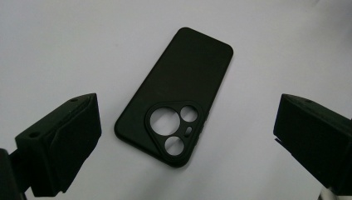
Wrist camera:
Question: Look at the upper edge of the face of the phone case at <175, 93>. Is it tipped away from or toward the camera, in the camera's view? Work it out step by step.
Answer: Normal (right, down, forward): x=0.10, y=-0.45, z=-0.89
Result: Away from the camera.

